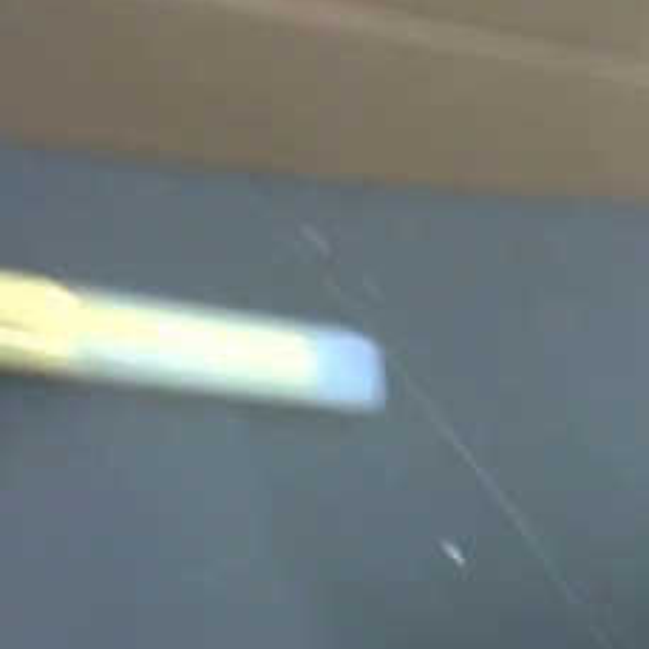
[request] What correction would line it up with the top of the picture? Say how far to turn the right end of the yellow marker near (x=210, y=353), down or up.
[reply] turn it up by 8 degrees
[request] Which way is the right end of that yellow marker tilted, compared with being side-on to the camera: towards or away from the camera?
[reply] away
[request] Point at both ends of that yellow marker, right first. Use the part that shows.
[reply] (x=385, y=378) and (x=1, y=323)
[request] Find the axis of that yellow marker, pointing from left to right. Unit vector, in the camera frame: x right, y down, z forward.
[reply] (0.96, 0.12, 0.27)
